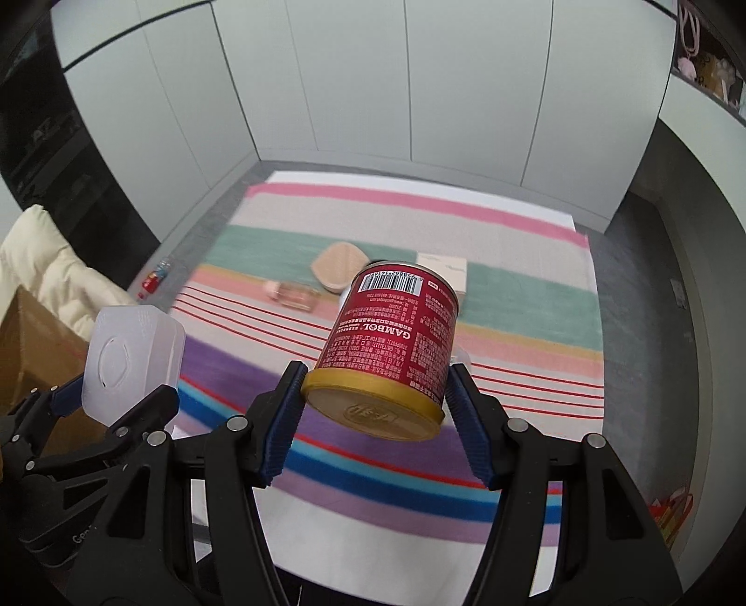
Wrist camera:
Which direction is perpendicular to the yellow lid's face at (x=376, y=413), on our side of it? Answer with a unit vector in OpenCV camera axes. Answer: (-0.26, 0.74, -0.62)
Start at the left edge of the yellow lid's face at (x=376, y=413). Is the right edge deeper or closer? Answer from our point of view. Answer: Closer.
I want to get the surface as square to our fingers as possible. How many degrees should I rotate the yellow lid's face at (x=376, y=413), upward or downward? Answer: Turn it up by 33°.
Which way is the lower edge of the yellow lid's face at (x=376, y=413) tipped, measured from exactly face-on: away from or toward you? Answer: Away.
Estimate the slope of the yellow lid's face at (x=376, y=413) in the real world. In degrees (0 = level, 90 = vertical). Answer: 80°.
